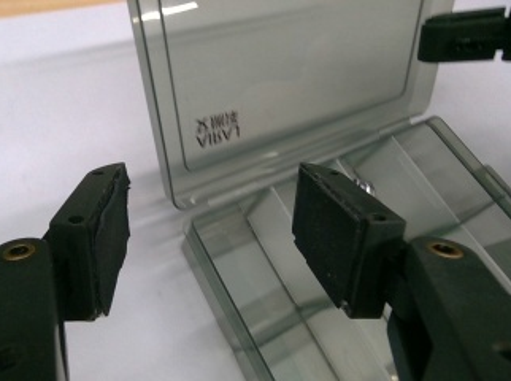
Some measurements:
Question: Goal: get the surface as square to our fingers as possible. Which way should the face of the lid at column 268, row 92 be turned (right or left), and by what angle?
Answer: Turn it 28° left.

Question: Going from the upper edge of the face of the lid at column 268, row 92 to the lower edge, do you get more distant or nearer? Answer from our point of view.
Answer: More distant.

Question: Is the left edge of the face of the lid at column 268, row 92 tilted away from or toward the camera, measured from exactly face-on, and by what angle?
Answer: 40° toward.

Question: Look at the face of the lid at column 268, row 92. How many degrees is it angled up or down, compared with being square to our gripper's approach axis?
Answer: 9° down.

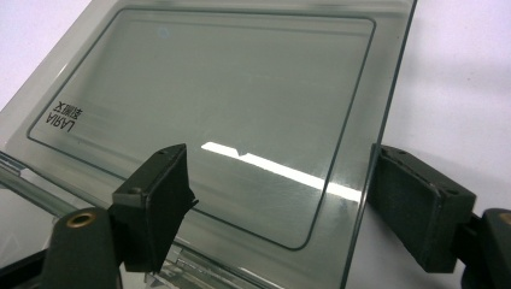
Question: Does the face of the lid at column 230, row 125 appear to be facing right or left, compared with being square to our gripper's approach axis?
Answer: Left.

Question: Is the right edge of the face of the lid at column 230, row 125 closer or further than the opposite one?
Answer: Closer.

